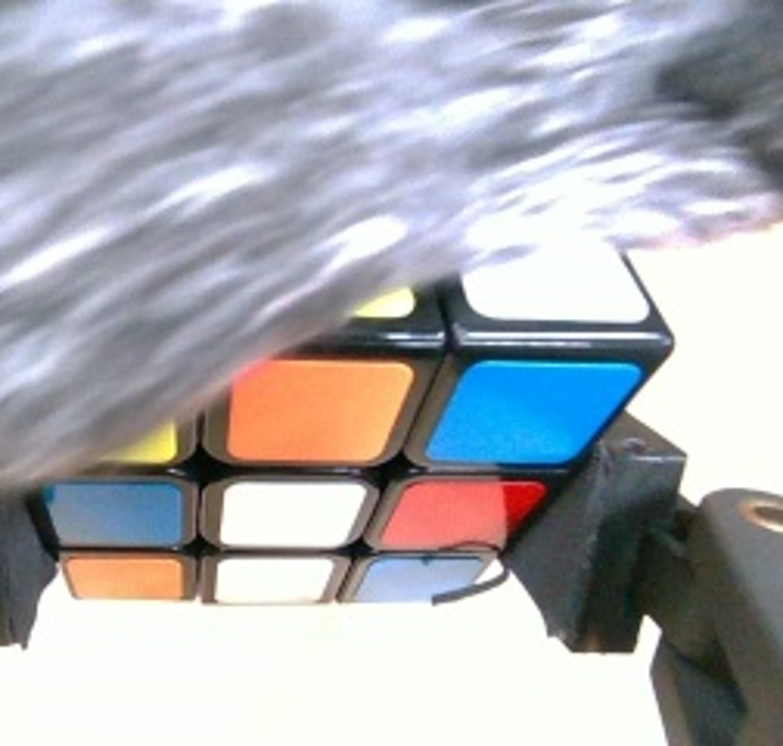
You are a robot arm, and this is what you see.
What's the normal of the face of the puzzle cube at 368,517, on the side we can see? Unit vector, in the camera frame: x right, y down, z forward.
(0.18, 0.71, -0.68)
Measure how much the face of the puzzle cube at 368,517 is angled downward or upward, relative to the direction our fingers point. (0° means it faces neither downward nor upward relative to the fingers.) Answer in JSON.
{"direction": "down", "degrees": 28}
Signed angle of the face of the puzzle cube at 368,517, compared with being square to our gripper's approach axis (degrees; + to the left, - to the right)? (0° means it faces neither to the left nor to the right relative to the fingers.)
1
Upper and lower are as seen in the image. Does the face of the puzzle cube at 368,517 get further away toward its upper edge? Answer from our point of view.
Nope.
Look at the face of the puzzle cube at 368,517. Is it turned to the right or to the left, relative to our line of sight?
Right.
